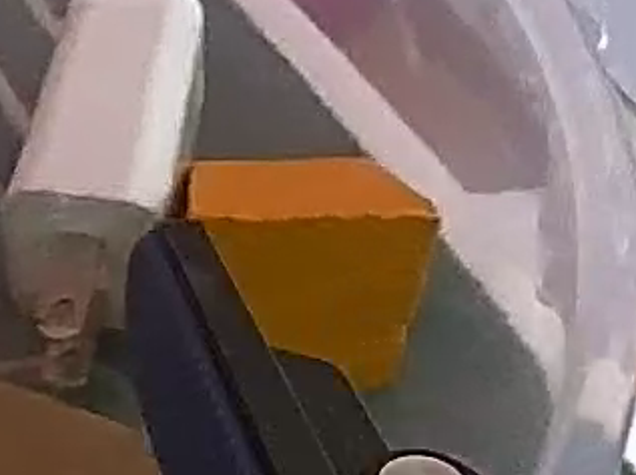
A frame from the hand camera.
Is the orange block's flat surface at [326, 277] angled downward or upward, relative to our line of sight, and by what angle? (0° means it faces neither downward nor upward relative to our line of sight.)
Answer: 51 deg down
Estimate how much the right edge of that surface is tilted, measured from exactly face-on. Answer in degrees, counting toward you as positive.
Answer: -6
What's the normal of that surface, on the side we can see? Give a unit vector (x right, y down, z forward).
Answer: x=0.07, y=0.75, z=-0.66
